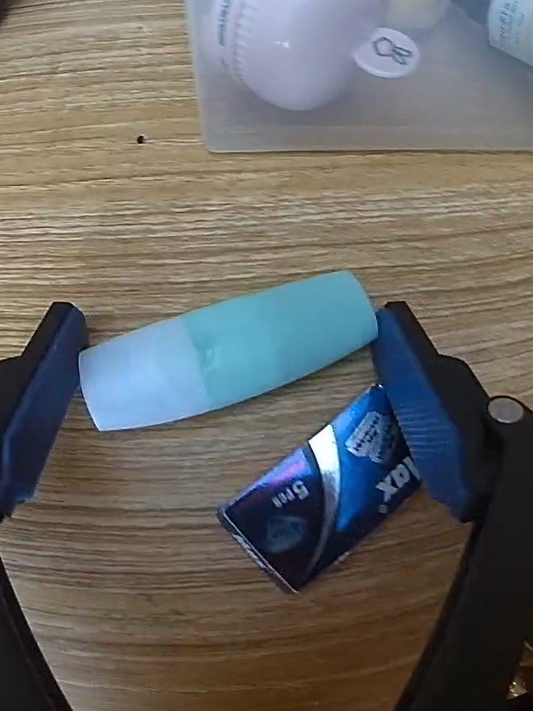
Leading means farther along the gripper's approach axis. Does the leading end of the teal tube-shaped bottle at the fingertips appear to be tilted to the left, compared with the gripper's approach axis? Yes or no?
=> No
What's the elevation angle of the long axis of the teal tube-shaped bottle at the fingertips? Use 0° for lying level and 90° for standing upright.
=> 1 deg
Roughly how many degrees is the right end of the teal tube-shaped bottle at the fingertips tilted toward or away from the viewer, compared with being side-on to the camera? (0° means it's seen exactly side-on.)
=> Away from the viewer by 7 deg
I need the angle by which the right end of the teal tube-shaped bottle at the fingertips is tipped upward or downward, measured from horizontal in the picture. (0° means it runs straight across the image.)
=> Upward by 18 deg
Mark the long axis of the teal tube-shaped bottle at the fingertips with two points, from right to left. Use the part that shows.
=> (371, 301) and (81, 393)
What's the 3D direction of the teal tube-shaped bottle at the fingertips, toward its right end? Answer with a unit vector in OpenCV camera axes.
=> (0.93, -0.32, 0.18)
